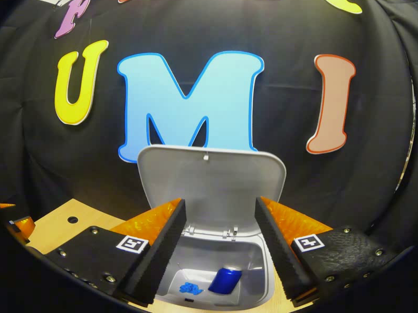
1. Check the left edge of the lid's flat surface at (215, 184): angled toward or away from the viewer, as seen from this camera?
Away.
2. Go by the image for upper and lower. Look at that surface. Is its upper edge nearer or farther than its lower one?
Nearer.
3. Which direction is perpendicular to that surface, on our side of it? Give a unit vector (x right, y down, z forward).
x=-0.18, y=0.50, z=-0.85
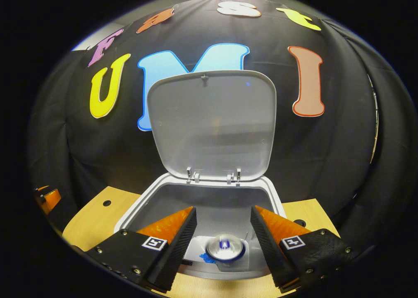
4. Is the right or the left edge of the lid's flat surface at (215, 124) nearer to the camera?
Right.
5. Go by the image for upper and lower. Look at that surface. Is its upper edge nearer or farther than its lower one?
Nearer.
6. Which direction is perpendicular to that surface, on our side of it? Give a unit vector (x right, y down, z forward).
x=-0.21, y=0.47, z=-0.86
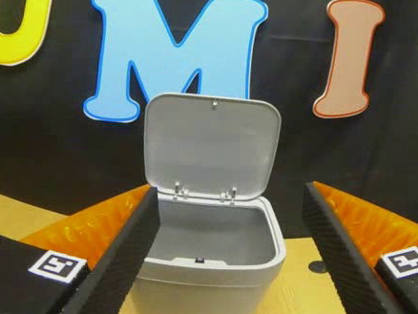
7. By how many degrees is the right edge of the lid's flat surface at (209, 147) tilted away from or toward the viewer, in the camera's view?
4 degrees toward.
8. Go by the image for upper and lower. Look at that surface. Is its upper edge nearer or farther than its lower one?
Nearer.
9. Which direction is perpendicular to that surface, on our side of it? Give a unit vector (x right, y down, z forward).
x=-0.06, y=0.56, z=-0.83
